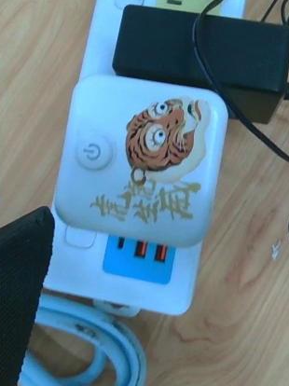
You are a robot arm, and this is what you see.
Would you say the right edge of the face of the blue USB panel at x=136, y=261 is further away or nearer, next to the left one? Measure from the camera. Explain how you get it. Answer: Normal (right, down, forward): (-0.14, -0.09, -0.99)
Result: Nearer.
